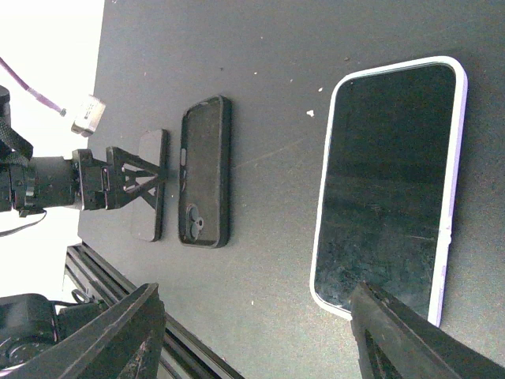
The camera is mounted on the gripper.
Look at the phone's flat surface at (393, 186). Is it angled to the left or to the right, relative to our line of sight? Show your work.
Normal (right, down, forward): x=-0.72, y=-0.08, z=-0.69
Result: left

